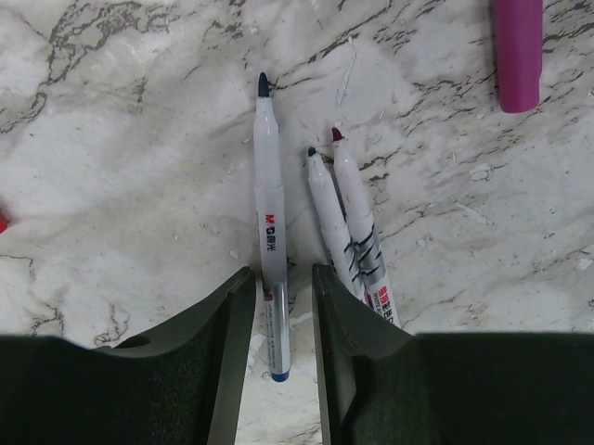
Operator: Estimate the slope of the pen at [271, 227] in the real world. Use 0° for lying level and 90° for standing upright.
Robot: 0 degrees
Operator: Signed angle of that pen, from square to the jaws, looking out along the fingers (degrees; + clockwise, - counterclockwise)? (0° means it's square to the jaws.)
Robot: -1
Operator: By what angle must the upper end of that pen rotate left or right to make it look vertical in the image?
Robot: Turn it 4 degrees right
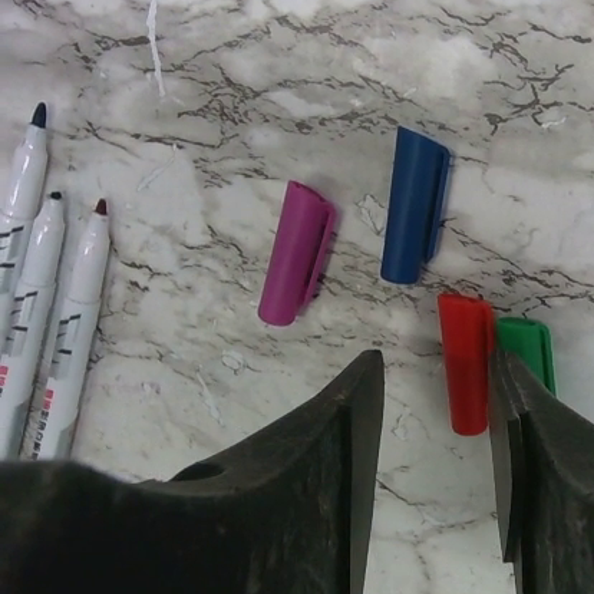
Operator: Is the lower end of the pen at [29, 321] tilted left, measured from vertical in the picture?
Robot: Yes
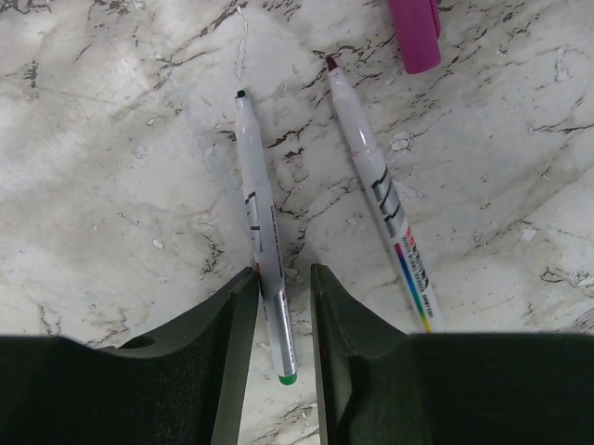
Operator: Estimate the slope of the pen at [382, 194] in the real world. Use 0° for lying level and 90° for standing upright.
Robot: 2 degrees
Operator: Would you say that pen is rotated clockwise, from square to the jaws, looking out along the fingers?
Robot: No
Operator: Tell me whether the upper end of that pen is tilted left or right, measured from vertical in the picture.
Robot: Left
